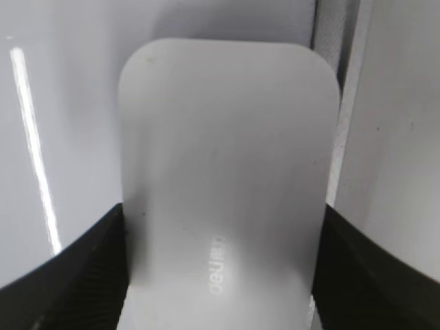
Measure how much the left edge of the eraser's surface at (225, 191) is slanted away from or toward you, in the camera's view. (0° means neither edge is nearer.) away by 4 degrees
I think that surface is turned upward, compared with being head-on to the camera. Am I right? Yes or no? no
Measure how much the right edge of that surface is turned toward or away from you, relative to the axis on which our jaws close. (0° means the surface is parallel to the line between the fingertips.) toward by 6 degrees
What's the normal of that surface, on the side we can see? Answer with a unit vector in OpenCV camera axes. (-0.09, 0.31, -0.95)
